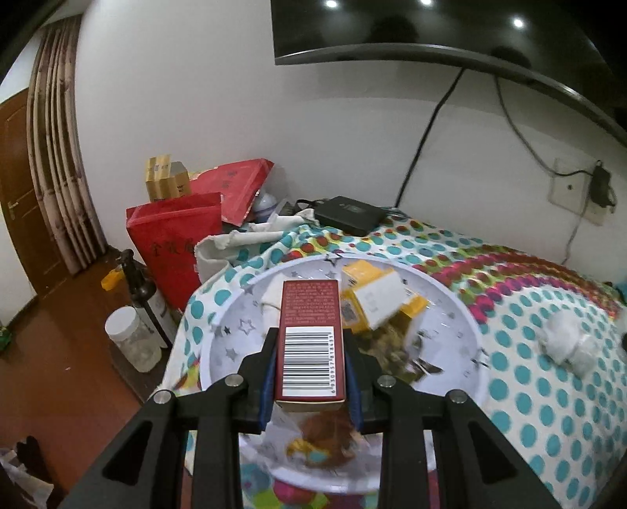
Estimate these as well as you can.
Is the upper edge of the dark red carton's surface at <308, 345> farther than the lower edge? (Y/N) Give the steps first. Normal (right, down, forward): [-0.13, -0.74, -0.67]
Result: Y
